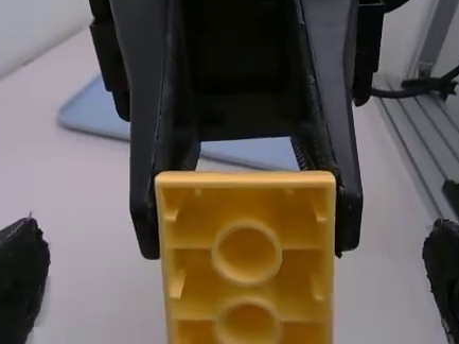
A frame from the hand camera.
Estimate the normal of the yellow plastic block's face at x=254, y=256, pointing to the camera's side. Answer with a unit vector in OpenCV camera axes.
(-0.05, 0.29, -0.96)

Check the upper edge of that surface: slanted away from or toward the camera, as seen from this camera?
Toward the camera.

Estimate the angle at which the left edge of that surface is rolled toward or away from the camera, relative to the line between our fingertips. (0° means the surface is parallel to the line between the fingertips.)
2 degrees away from the camera.

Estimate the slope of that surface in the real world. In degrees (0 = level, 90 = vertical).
72 degrees.

